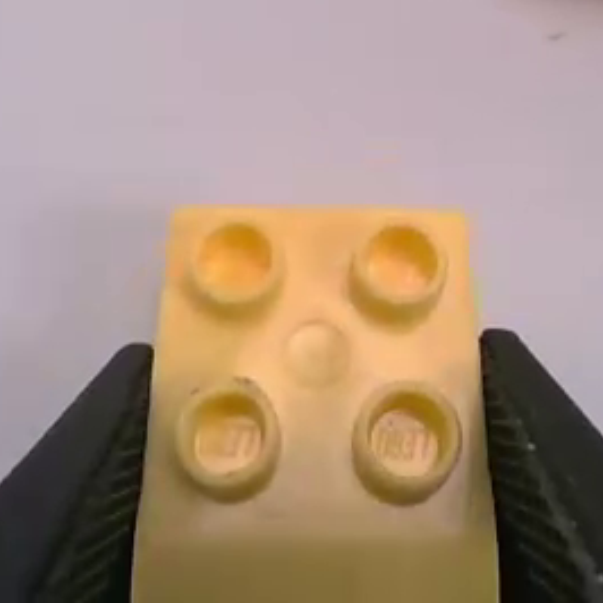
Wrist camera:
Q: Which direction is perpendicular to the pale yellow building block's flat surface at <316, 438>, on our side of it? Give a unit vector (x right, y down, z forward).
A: [-0.02, -0.32, -0.95]
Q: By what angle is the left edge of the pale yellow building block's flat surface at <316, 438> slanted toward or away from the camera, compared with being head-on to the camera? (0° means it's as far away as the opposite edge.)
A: 0 degrees.
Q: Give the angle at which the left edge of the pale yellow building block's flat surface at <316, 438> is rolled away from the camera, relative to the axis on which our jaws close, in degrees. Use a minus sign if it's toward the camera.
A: 0
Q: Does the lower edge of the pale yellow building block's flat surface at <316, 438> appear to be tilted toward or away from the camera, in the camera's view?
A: Toward the camera.
